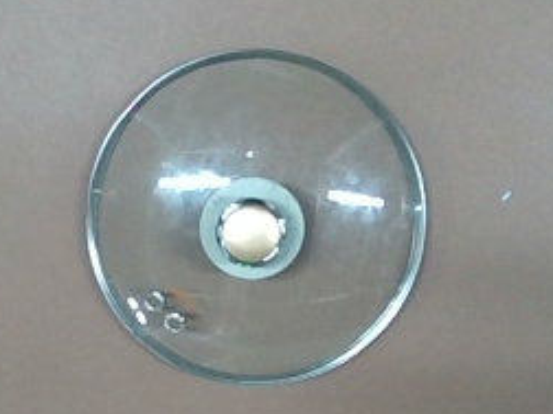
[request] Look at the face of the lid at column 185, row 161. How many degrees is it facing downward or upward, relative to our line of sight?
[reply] 1° downward
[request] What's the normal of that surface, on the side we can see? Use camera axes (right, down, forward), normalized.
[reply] [0.02, 0.08, -1.00]
